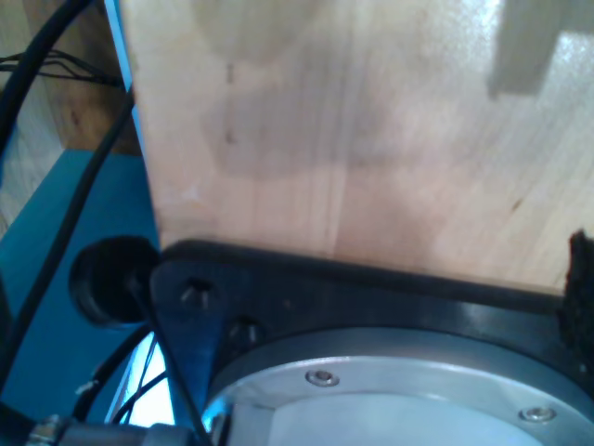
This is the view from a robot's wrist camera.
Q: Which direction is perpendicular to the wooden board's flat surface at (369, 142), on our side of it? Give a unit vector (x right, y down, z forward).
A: [-0.14, 0.70, -0.70]
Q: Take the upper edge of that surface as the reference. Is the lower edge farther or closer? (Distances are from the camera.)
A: Farther.
